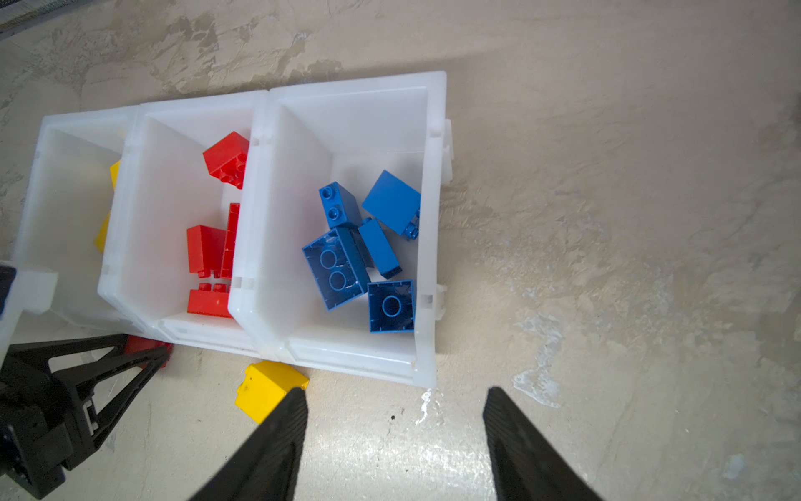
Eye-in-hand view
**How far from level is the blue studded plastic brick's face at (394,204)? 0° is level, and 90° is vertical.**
1 deg

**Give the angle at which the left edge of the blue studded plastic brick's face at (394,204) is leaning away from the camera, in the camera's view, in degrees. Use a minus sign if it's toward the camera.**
15

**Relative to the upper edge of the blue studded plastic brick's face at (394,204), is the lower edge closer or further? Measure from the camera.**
Closer

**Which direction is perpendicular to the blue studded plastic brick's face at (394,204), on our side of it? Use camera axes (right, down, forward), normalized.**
[-0.22, -0.12, -0.97]

